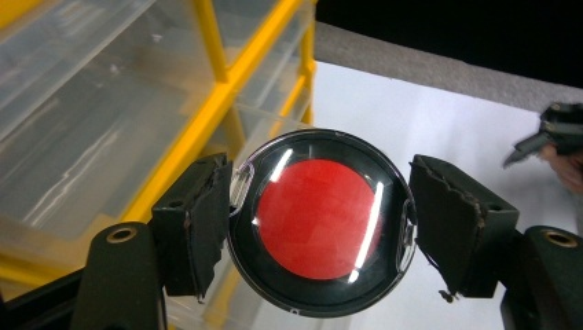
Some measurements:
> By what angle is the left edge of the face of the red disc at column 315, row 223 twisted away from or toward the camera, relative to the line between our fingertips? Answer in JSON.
{"direction": "toward", "degrees": 1}
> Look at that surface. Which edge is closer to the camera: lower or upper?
Lower
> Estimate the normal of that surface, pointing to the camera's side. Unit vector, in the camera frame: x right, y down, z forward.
x=0.02, y=-0.39, z=-0.92
